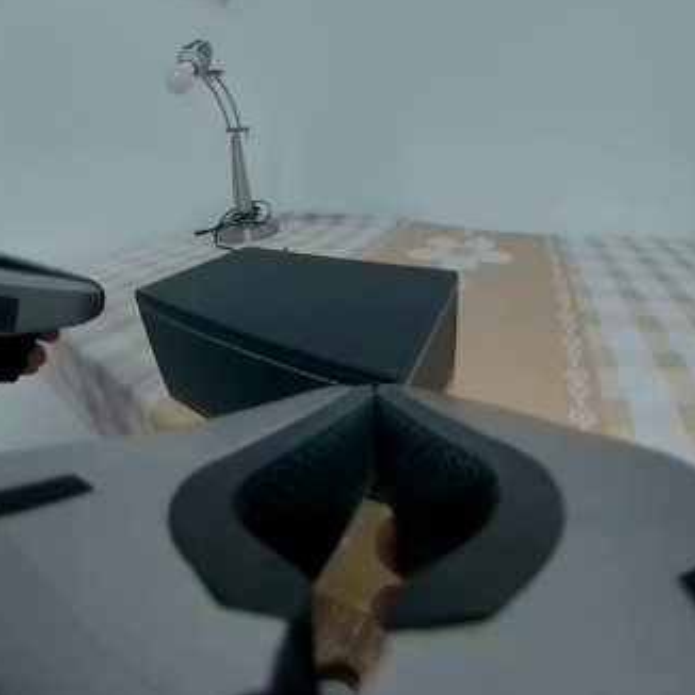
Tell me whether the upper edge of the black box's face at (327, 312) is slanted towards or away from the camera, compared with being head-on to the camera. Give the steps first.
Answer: Normal (right, down, forward): (-0.06, -0.80, -0.59)
Result: away from the camera
